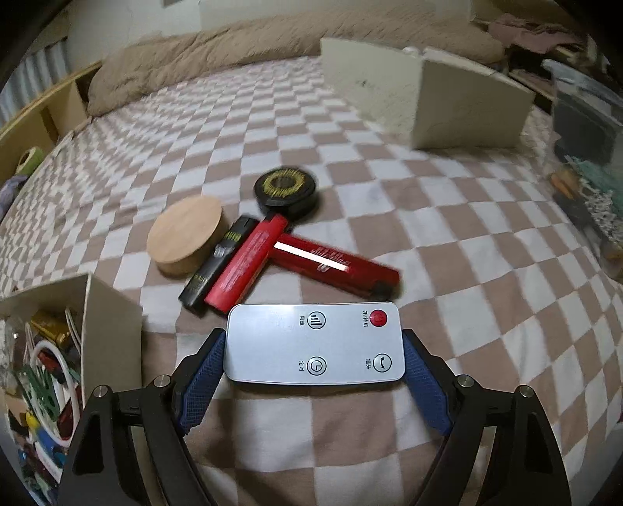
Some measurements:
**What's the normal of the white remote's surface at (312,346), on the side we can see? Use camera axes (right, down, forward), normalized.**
(-0.03, -0.55, -0.84)

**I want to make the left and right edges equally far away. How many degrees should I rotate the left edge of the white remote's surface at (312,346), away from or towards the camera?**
turn it 2° towards the camera

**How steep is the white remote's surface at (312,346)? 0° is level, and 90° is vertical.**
6°

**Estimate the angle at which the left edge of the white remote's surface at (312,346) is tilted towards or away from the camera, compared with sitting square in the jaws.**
2° away

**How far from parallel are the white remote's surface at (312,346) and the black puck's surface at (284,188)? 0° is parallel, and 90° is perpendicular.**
1°

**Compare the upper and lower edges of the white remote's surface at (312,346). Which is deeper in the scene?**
upper

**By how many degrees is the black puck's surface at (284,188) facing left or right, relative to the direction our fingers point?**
3° left

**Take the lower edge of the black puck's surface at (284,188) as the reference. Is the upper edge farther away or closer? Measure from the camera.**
farther away

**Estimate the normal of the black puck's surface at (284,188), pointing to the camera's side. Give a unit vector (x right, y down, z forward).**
(-0.04, -0.56, -0.82)

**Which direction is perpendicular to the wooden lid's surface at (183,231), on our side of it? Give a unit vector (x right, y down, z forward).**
(-0.06, -0.58, -0.81)

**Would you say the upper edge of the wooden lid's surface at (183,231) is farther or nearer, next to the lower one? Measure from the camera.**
farther

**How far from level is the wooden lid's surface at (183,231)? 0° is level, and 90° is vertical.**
3°

